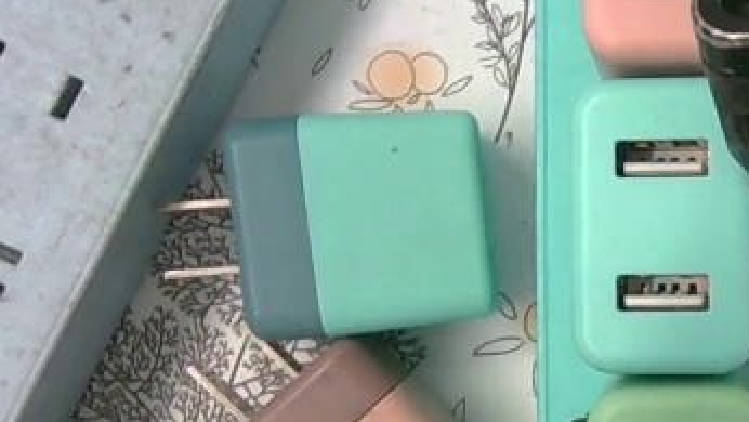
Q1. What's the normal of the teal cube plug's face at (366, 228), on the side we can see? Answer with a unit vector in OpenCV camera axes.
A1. x=-0.38, y=-0.10, z=-0.92

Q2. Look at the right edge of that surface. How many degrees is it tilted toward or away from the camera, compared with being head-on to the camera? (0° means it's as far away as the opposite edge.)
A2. toward the camera by 23 deg

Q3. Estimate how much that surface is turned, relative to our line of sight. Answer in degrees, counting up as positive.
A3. 5

